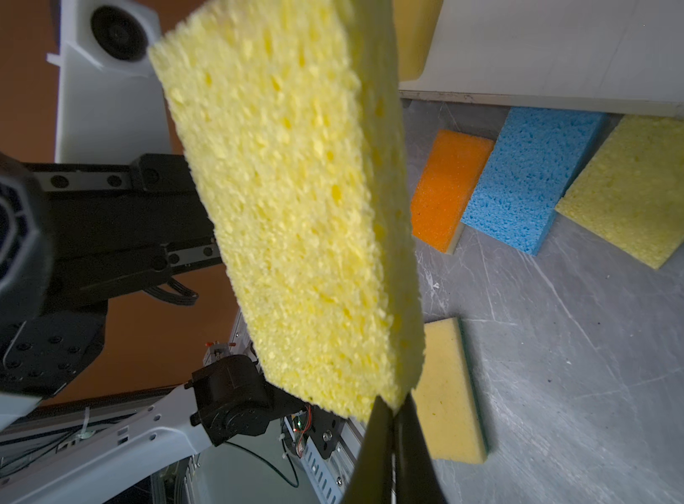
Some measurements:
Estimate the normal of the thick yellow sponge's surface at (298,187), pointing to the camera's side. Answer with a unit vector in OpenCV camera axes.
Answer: x=-0.65, y=0.42, z=-0.63
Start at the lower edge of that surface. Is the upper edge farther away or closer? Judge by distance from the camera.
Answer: Closer
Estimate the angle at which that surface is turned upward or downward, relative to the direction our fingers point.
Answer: 1 degree down
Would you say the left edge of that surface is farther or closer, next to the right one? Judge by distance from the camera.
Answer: Farther
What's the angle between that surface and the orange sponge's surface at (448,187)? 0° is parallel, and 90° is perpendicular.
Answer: 31 degrees
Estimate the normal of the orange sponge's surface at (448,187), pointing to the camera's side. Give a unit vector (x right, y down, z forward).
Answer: x=-0.77, y=-0.11, z=-0.62
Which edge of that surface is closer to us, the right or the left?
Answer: Right
